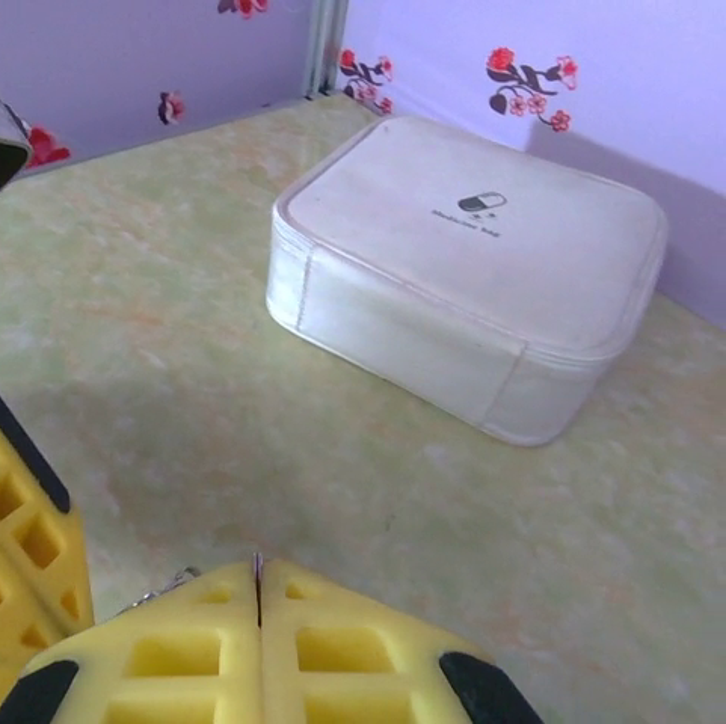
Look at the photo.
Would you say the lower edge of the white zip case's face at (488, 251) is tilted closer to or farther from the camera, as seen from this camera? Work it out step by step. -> Normal (right, down, forward): [0.16, -0.63, -0.76]
Result: Closer to the camera
